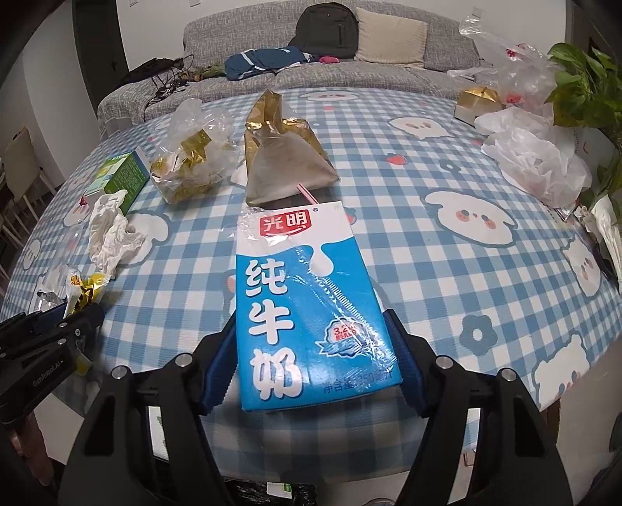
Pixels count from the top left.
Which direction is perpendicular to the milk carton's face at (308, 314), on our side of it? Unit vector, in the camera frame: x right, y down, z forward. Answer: x=-0.05, y=-0.62, z=-0.79
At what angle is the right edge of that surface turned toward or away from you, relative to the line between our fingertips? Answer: toward by 2 degrees
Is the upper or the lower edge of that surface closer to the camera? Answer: lower
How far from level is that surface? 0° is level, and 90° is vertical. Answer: 2 degrees
